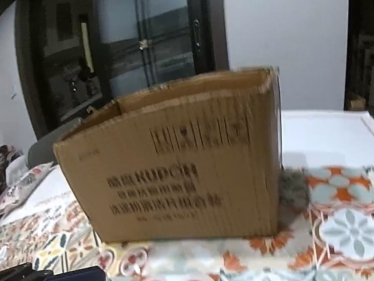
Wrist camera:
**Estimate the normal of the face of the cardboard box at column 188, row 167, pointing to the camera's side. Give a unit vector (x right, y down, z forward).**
[-0.33, 0.42, -0.84]

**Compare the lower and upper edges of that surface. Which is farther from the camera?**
lower

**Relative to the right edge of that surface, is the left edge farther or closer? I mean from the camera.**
farther

